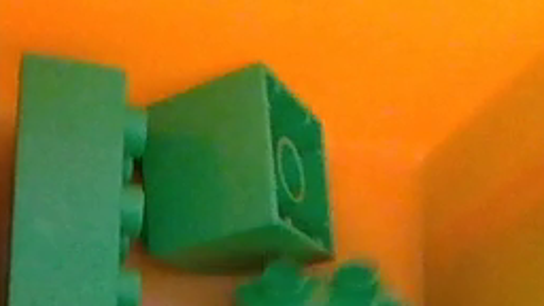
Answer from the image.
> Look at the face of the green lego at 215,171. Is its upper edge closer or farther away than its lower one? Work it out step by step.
Normal (right, down, forward): x=-0.41, y=-0.25, z=-0.88
Result: Farther away
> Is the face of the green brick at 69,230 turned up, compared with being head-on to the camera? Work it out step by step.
Normal (right, down, forward): x=0.34, y=-0.41, z=-0.85
Result: Yes
